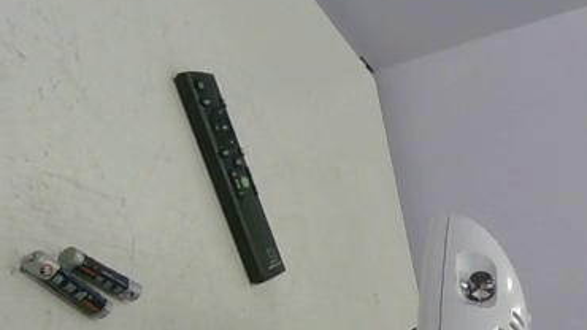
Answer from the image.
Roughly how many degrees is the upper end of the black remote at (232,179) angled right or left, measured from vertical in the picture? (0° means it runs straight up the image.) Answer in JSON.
{"direction": "left", "degrees": 20}

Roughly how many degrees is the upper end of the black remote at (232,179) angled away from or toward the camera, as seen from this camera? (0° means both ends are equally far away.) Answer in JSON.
{"direction": "away", "degrees": 1}

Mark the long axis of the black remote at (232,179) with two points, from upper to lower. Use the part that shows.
(191,71) and (269,279)

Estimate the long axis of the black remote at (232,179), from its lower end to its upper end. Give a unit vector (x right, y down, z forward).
[-0.30, -0.95, 0.01]

